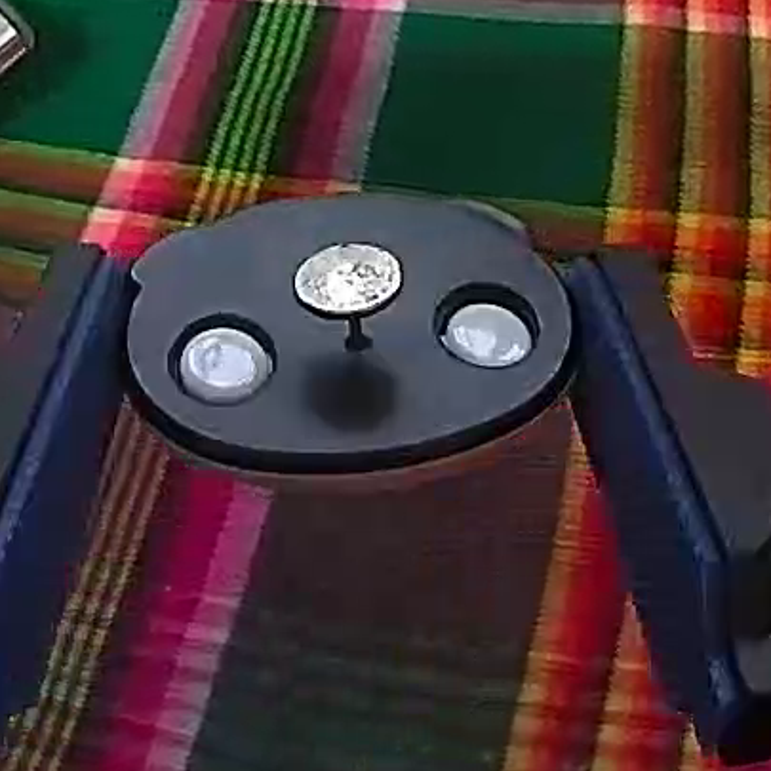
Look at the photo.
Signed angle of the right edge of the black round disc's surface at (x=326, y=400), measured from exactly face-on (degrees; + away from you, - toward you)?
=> -6
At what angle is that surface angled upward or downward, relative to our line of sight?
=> 34° upward
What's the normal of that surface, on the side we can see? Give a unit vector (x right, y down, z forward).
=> x=-0.05, y=-0.57, z=-0.82
